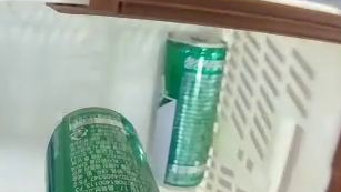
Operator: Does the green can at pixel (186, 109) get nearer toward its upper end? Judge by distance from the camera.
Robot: yes
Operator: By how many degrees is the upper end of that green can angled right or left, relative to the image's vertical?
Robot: 9° right
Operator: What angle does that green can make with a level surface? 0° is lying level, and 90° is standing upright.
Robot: 4°
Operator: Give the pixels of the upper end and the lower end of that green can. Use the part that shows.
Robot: (197, 31) and (174, 186)
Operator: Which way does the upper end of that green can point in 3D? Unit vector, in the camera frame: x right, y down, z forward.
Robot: x=0.13, y=-0.96, z=-0.24
